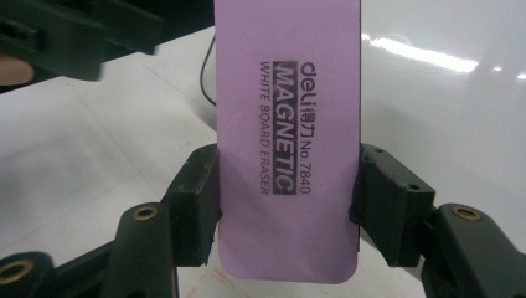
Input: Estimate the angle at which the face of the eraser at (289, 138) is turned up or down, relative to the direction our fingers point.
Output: 9 deg up
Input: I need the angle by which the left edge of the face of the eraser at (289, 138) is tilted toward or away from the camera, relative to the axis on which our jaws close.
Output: 6 deg away from the camera
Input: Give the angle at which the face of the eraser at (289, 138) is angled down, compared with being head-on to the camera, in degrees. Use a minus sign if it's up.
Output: 6
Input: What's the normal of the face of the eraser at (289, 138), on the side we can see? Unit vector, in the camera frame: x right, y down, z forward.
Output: (-0.10, 0.14, -0.98)
